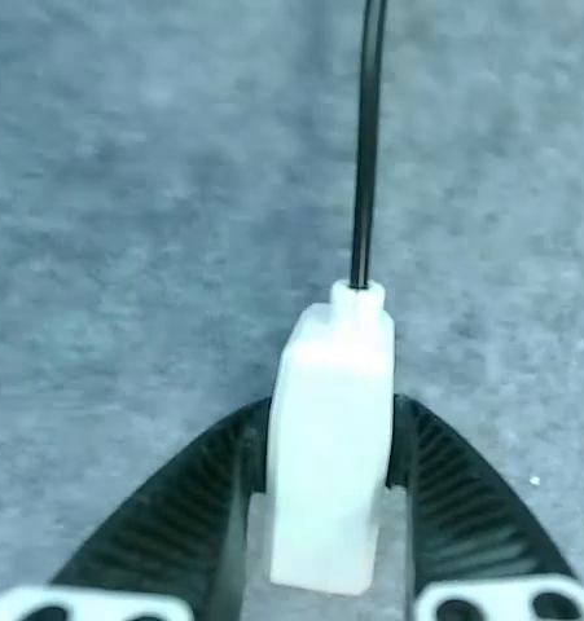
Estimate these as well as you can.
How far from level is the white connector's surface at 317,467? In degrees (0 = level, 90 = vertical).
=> 11°
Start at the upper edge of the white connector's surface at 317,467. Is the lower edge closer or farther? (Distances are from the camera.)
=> Farther
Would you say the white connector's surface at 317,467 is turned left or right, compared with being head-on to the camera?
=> Left
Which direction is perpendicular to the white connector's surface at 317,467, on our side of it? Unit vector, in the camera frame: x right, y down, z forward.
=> [-0.17, 0.16, -0.97]
